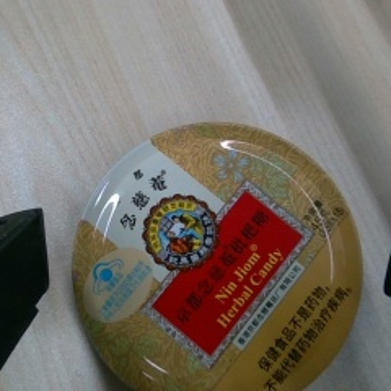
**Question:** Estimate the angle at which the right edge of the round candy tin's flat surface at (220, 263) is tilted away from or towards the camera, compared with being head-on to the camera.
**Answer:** 7 degrees away

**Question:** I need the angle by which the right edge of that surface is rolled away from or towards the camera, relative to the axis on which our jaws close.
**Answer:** 0 degrees

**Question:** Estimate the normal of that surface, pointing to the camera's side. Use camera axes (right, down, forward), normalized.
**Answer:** (0.05, -0.12, -0.99)

